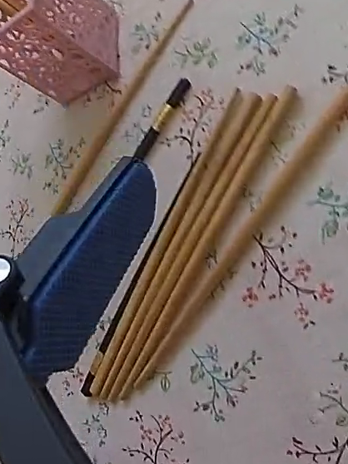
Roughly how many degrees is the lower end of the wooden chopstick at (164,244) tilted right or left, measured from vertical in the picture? Left by 27°
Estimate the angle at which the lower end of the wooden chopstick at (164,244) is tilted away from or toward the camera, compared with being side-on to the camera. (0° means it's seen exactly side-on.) Away from the camera by 15°
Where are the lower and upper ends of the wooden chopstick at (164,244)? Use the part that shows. (92,395) and (243,93)
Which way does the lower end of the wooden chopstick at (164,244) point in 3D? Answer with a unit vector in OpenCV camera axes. (-0.46, 0.87, 0.19)
